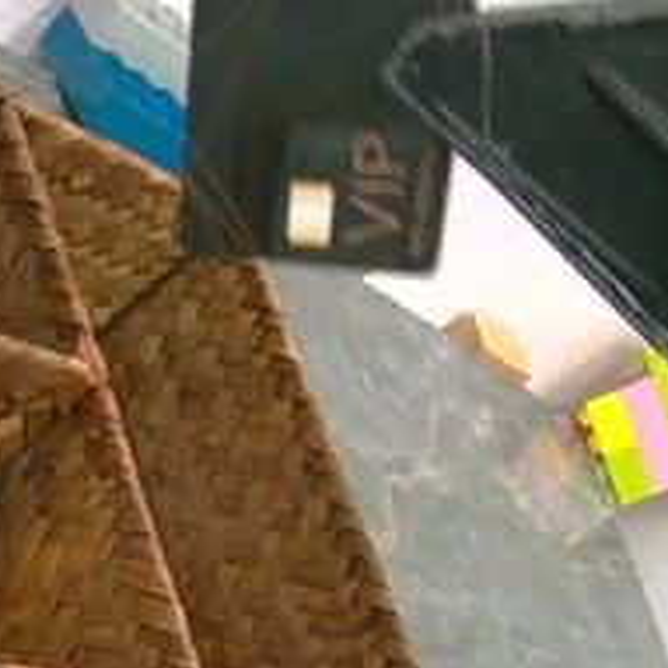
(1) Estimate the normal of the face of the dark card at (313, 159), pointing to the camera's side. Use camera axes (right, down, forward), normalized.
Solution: x=-0.17, y=0.26, z=-0.95
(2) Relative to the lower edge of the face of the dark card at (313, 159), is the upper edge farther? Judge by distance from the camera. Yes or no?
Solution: No
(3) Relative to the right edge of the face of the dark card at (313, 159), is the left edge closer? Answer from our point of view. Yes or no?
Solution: No
